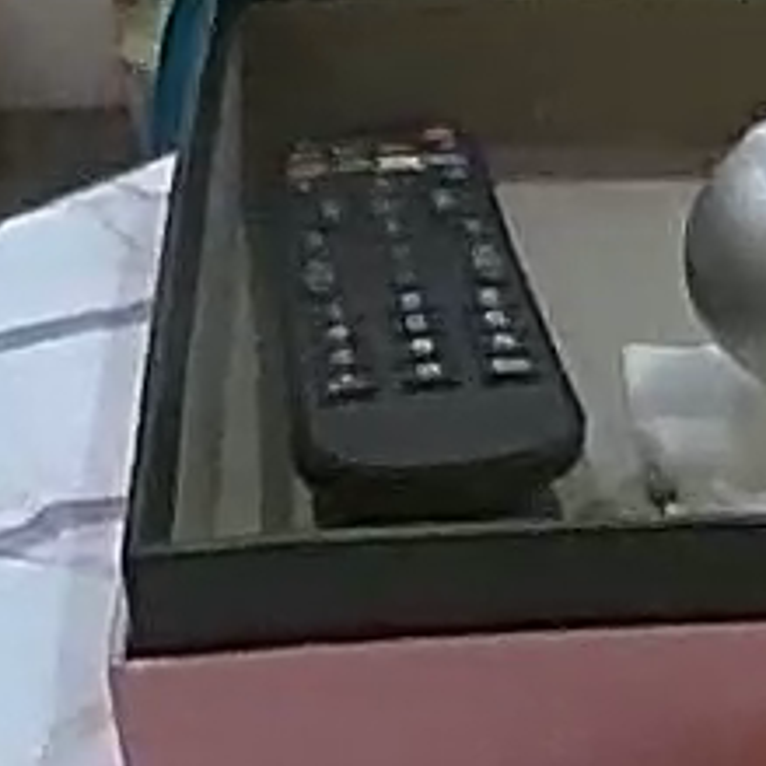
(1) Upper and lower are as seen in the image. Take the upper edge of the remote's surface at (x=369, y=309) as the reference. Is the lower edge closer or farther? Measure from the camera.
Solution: closer
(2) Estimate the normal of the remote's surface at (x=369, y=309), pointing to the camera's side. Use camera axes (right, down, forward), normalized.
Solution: x=-0.06, y=-0.88, z=-0.47
